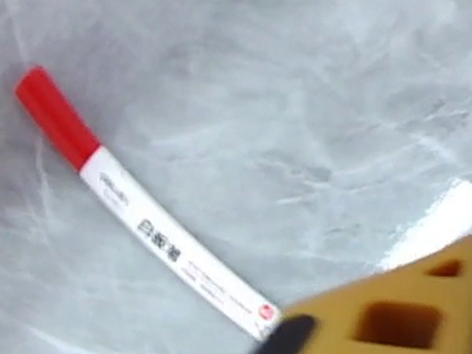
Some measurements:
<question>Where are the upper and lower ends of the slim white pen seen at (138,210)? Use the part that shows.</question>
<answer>(29,69) and (269,331)</answer>
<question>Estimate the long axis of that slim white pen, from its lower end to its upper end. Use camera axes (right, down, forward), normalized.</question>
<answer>(-0.70, -0.70, -0.12)</answer>
